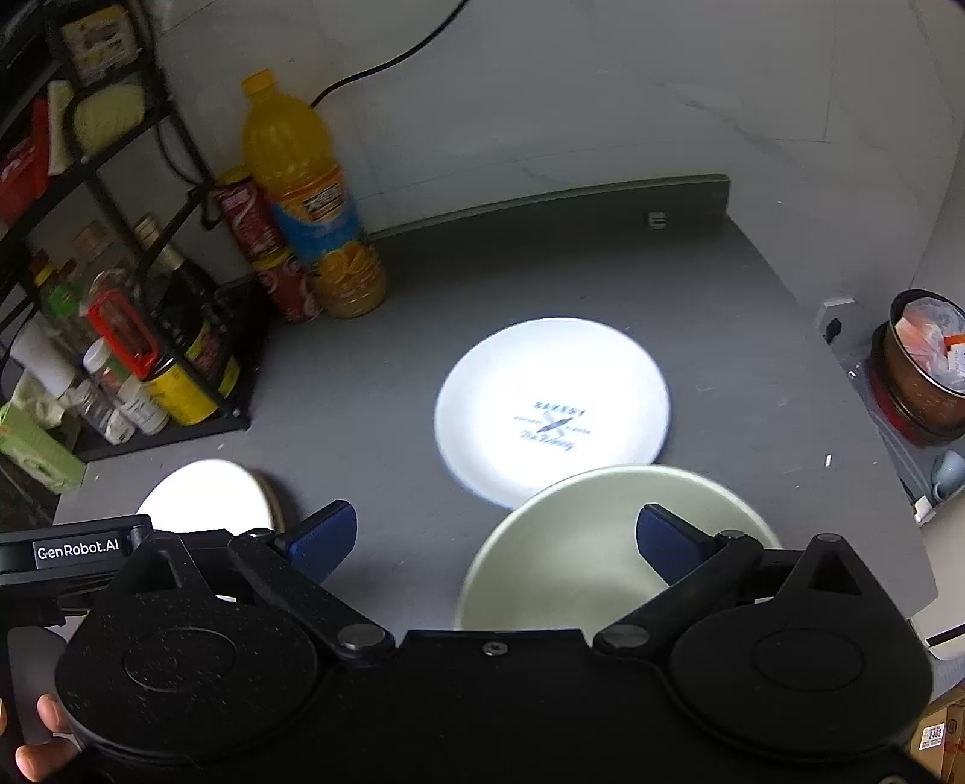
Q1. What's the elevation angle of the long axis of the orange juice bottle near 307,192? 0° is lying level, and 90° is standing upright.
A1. 84 degrees.

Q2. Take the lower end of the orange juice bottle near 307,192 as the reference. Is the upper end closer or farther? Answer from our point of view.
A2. Closer.

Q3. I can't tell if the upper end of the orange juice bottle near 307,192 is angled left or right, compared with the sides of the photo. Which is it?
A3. Left.

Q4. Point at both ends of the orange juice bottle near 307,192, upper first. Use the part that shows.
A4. 254,74 and 367,311

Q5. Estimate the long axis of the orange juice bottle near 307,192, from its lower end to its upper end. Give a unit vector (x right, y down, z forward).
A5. x=-0.26, y=-0.66, z=-0.71

